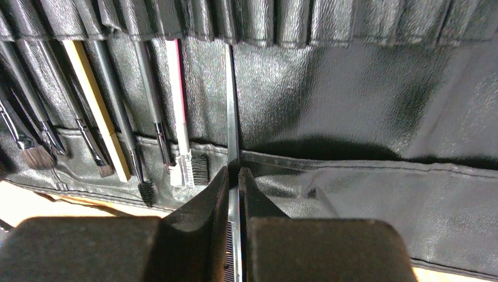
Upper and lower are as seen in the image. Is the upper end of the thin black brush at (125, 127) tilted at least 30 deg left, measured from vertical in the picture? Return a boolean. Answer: False
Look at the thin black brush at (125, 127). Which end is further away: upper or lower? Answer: Lower
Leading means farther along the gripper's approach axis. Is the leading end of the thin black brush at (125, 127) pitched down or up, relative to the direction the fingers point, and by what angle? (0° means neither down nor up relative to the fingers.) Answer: Up by 71 deg
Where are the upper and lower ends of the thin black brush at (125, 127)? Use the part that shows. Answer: (98, 40) and (150, 206)
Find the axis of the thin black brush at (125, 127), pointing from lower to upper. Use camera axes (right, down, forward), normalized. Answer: [-0.03, -0.85, -0.52]
